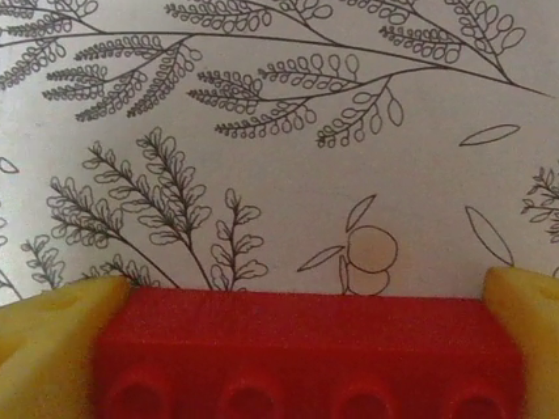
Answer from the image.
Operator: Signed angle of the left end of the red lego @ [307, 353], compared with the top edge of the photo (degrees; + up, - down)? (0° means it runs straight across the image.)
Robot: 2
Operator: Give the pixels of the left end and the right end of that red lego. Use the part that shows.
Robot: [96, 345] and [522, 360]
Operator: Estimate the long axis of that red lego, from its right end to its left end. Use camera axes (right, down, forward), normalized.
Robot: (-1.00, -0.04, 0.04)
